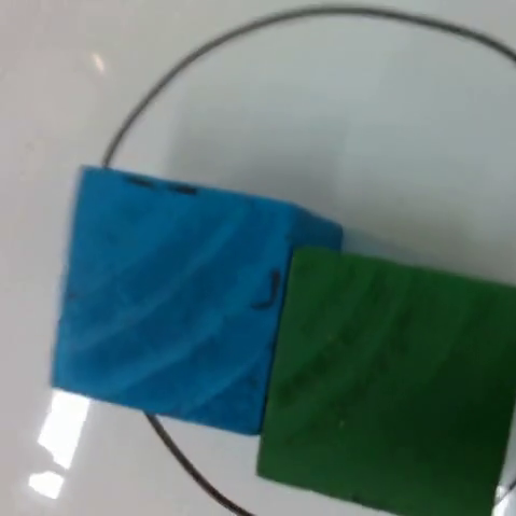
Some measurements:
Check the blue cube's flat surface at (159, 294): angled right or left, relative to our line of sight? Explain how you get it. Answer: Normal (right, down, forward): (-0.31, -0.05, -0.95)
Result: left
